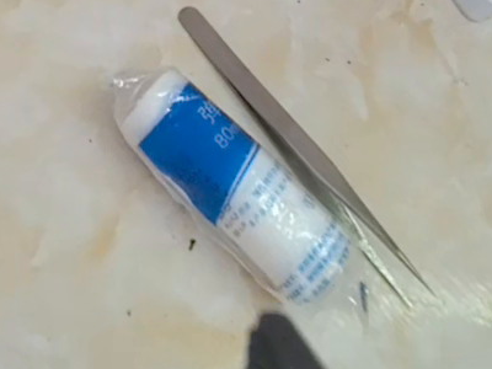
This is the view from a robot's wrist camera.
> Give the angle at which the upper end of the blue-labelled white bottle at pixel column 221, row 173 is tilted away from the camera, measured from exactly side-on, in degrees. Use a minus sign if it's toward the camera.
1
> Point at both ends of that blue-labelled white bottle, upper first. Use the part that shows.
column 120, row 70 and column 333, row 287
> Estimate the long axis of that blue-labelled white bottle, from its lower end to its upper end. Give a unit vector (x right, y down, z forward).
(-0.74, -0.68, -0.01)
